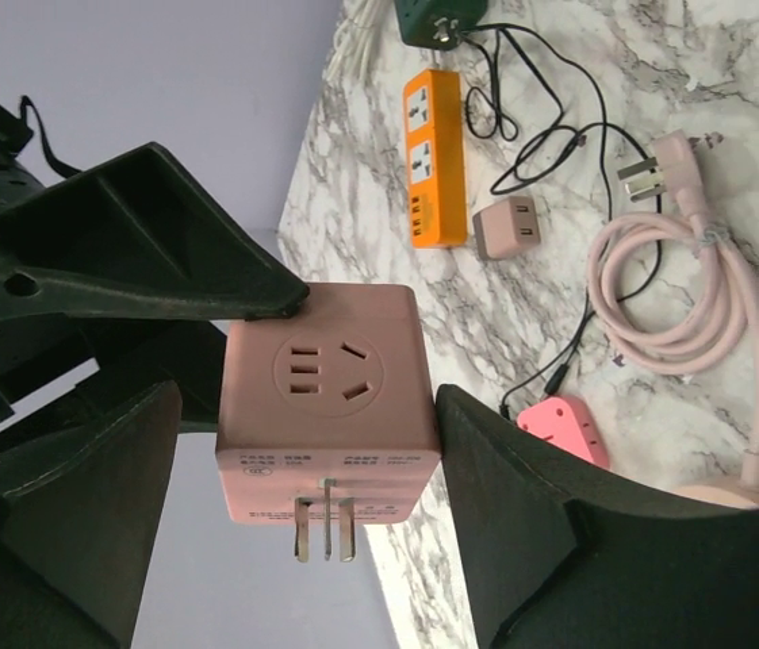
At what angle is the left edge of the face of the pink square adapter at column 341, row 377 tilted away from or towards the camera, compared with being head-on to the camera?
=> 4 deg towards
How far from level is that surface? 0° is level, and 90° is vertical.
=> 77 deg
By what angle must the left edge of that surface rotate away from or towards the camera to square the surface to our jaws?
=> turn it 2 deg away from the camera
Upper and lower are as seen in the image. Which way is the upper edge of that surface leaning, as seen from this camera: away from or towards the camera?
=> away
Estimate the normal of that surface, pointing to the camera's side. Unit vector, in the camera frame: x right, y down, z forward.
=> x=0.11, y=-0.62, z=-0.78
